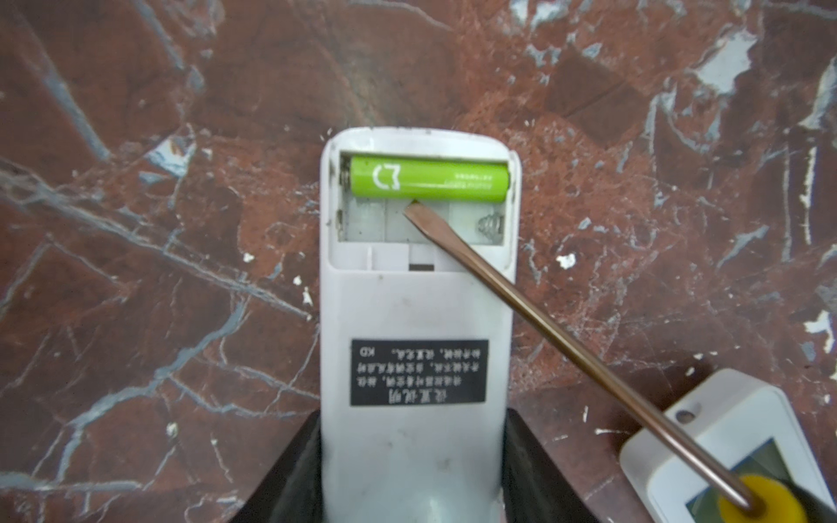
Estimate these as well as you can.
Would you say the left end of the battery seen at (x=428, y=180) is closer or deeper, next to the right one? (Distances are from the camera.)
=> Closer.
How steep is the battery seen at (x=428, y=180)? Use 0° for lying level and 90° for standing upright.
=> 2 degrees.
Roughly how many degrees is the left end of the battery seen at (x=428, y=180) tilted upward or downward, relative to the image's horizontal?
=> Upward by 4 degrees.
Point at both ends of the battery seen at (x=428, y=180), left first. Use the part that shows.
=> (x=349, y=174) and (x=508, y=186)
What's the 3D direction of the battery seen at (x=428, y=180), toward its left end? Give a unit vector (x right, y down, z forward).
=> x=-0.99, y=-0.03, z=-0.14
